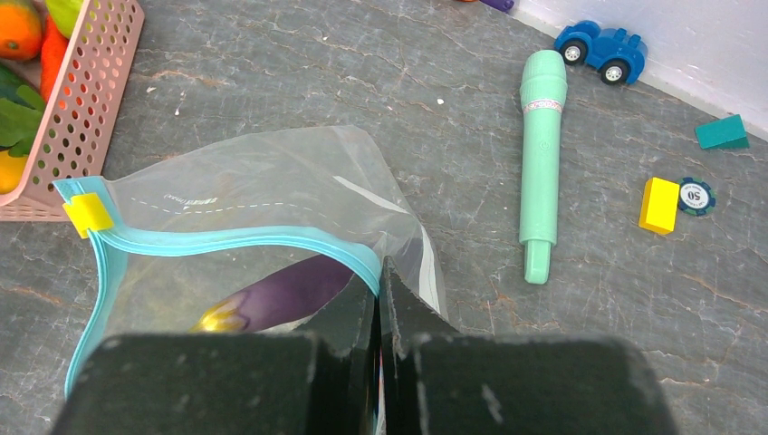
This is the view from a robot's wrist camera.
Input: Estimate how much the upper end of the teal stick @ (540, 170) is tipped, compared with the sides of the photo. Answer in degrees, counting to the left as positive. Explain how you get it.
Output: Ends: upper (545, 50); lower (535, 283)
Result: -3
